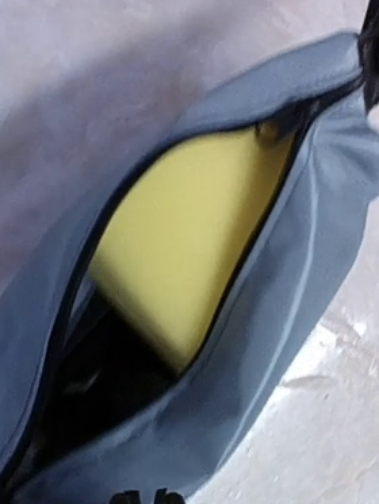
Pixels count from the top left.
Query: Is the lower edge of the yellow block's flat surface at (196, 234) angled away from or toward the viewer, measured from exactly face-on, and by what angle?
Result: 7° toward
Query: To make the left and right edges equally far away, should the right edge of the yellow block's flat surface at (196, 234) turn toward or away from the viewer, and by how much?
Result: turn it 19° toward the viewer
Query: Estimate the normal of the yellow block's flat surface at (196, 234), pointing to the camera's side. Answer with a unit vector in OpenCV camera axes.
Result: [0.30, -0.08, -0.95]
